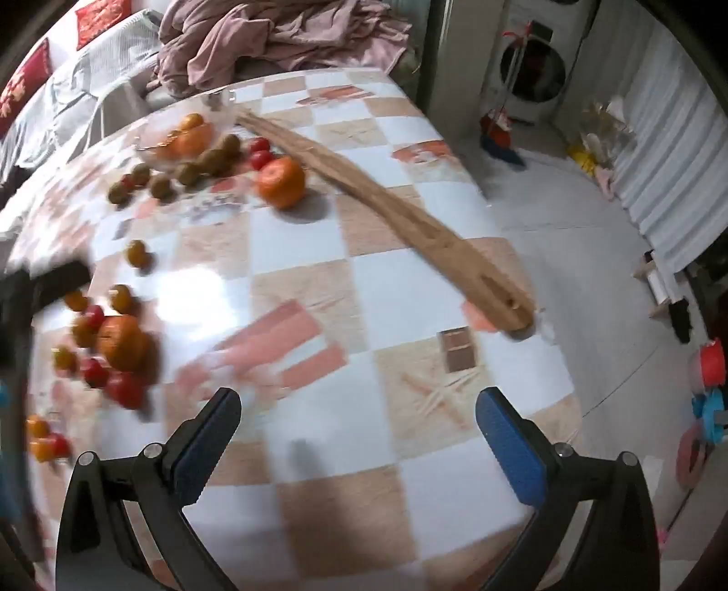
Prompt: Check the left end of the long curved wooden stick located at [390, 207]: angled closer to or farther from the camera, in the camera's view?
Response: Farther

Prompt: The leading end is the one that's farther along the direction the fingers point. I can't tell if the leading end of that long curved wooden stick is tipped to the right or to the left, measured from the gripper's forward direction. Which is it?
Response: Left

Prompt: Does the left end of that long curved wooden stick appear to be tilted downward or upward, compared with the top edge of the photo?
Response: Up

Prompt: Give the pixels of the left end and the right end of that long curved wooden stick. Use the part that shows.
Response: [235, 112] and [528, 327]

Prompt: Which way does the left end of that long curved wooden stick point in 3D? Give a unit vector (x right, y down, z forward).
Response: x=-0.68, y=-0.66, z=0.32

